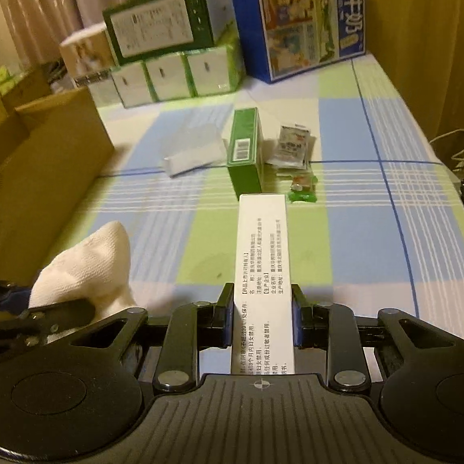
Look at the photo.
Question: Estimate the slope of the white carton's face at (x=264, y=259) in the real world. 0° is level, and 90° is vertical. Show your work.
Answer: Normal (right, down, forward): [-0.12, -0.59, -0.80]
Up: [-0.20, -0.61, -0.76]
Result: 5°.

